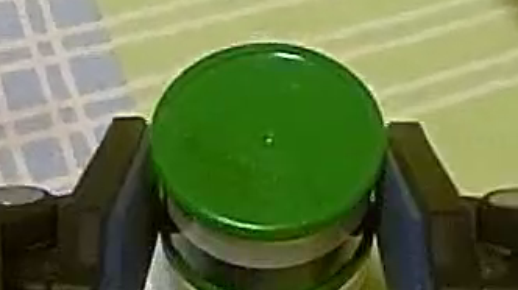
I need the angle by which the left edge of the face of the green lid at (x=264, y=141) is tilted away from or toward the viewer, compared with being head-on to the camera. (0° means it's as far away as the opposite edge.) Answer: away by 2 degrees
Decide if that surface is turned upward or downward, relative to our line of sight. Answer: up
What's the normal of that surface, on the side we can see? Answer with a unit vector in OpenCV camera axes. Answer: (-0.03, -0.54, -0.84)
